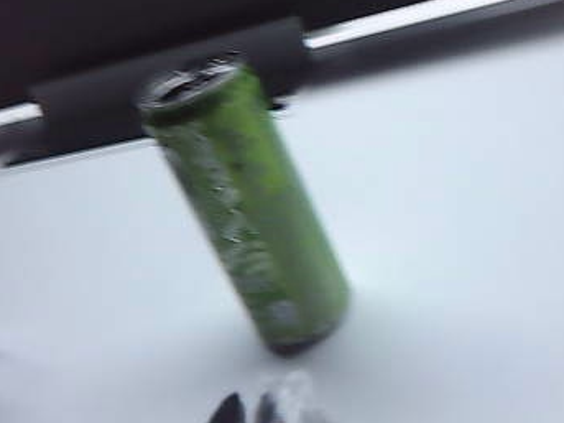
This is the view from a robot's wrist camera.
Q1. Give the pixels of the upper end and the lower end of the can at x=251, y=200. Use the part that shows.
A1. x=188, y=64 and x=315, y=341

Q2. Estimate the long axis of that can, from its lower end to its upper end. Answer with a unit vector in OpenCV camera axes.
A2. [-0.36, -0.80, -0.49]

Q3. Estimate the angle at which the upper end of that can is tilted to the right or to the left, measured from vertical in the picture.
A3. 25° left

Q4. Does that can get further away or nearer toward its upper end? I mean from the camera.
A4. Nearer

